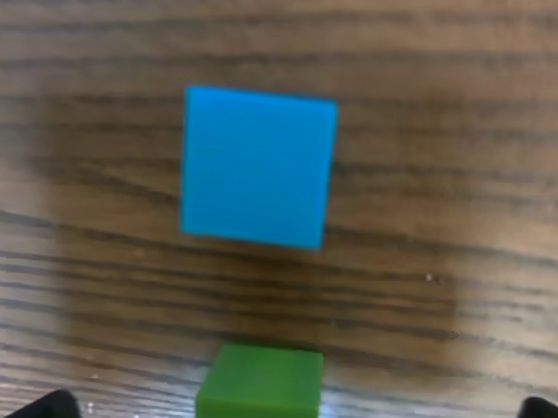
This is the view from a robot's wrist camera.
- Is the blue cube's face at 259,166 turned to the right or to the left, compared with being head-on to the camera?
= left
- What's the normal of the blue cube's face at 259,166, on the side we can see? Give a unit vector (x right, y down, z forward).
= x=-0.11, y=0.05, z=-0.99
